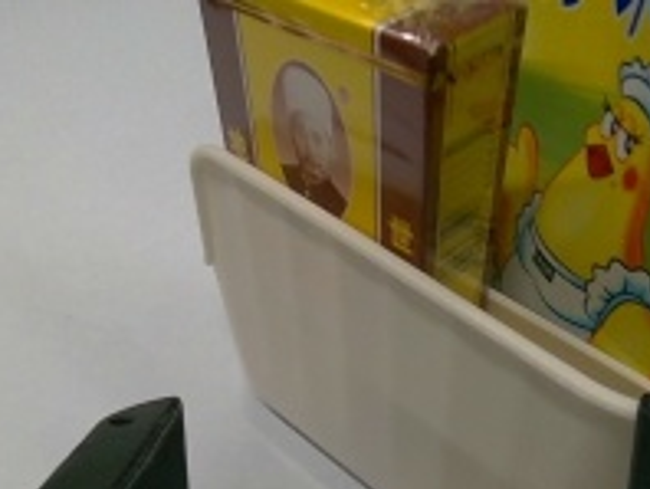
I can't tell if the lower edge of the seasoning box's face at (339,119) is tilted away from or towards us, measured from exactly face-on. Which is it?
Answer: Away from us.
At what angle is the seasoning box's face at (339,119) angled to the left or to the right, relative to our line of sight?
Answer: To the left by 43 degrees.
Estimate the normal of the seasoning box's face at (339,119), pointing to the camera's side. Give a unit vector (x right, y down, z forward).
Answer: [-0.65, 0.44, -0.62]
